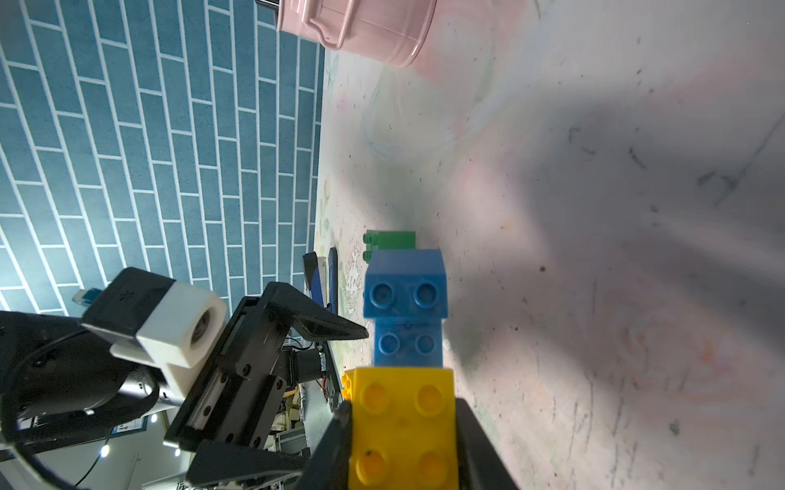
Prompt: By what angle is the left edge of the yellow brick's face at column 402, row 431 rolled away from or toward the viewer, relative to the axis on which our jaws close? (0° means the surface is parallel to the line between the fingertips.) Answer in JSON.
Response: {"direction": "away", "degrees": 2}

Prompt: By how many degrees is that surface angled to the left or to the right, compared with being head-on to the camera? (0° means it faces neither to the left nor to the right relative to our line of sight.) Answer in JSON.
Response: {"direction": "left", "degrees": 1}

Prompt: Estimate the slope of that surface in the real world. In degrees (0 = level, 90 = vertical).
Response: 62 degrees.

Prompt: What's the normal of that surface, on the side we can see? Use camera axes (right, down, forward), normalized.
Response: x=-0.05, y=-0.30, z=-0.95

